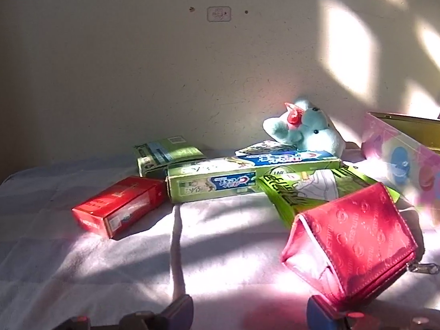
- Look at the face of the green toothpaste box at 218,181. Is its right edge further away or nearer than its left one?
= further away
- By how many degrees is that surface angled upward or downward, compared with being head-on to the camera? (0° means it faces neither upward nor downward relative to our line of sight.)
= 19° down
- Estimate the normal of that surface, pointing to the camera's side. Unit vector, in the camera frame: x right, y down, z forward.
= x=0.18, y=0.27, z=-0.95
